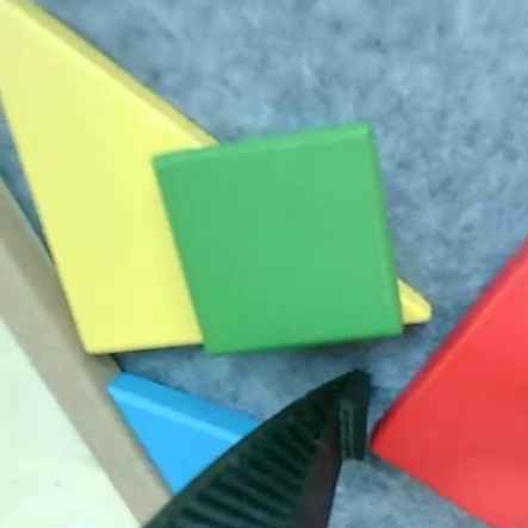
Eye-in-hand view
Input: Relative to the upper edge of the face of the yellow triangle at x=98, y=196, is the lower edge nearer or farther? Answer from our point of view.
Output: Farther.
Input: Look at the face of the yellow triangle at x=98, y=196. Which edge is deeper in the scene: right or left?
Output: Left.
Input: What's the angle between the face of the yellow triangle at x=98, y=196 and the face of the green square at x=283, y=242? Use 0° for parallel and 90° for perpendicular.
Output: 1 degree.
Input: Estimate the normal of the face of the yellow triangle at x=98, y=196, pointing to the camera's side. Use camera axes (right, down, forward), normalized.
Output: [-0.27, 0.31, -0.91]
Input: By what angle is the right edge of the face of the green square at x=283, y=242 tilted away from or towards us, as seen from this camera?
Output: Towards by 15 degrees.
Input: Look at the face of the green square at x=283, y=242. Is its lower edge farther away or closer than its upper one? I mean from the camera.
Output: Farther away.
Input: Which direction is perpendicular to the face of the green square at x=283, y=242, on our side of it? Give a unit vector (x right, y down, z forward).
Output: [-0.28, 0.29, -0.91]
